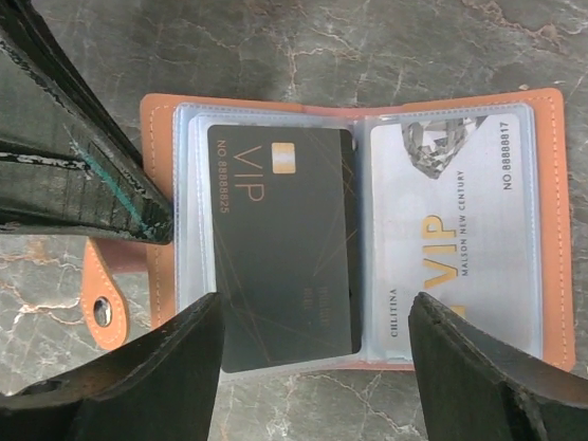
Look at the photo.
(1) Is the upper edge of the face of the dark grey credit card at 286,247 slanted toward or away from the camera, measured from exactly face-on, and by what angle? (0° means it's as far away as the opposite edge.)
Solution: Away from the camera by 1 degree.
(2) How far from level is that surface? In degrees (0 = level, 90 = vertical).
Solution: 33 degrees.
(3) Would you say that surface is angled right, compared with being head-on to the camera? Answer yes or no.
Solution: Yes.
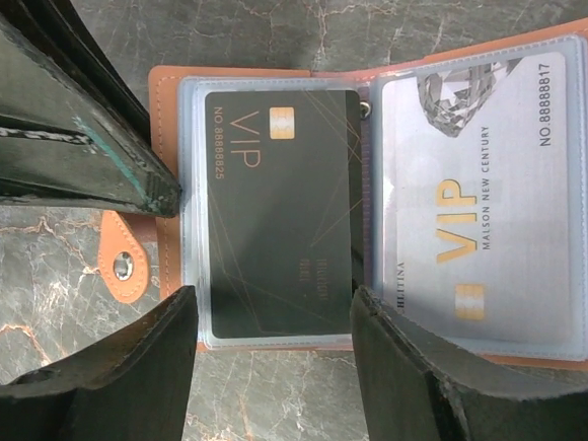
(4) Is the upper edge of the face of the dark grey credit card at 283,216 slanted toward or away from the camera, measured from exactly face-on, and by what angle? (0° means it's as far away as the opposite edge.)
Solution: Away from the camera by 4 degrees.
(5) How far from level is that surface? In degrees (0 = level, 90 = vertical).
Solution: 25 degrees.
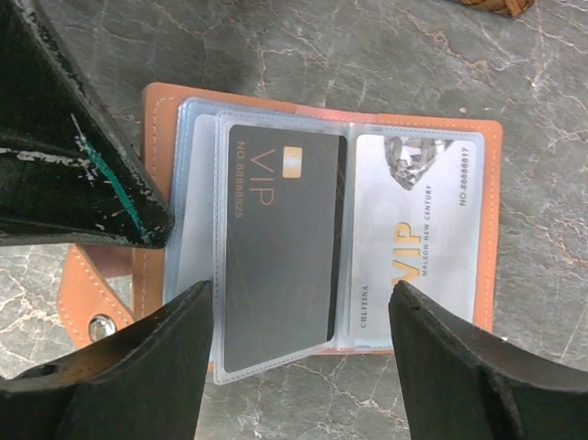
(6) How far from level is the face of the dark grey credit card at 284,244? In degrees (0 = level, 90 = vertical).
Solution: 33 degrees.
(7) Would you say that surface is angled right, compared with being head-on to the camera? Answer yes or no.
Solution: Yes.
